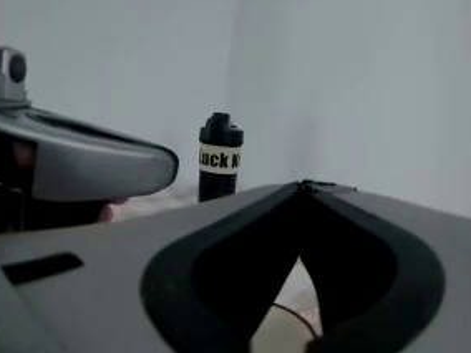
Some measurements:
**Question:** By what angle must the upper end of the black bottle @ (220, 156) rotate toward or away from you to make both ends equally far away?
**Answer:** turn it 11° away from me

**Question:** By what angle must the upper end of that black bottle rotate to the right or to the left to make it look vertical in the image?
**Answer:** turn it 5° left

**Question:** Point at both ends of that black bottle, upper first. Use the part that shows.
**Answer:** (224, 112) and (216, 202)

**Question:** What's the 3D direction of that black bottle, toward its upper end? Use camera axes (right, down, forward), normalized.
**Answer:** (0.07, -0.96, -0.26)

